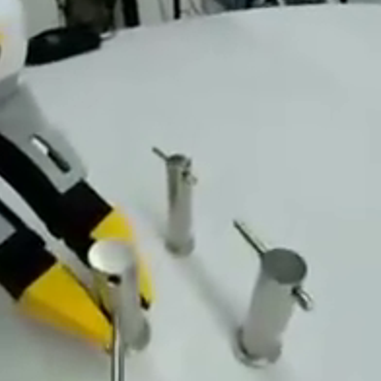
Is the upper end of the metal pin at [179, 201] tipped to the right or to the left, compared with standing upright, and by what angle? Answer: 0°
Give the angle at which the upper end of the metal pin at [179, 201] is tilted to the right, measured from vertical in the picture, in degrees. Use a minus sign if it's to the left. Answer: 0
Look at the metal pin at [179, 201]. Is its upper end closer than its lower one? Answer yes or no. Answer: Yes
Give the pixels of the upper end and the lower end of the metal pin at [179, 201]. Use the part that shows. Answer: [179, 148] and [179, 255]
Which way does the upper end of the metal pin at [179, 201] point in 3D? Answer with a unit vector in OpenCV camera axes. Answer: (0.02, -0.78, -0.62)
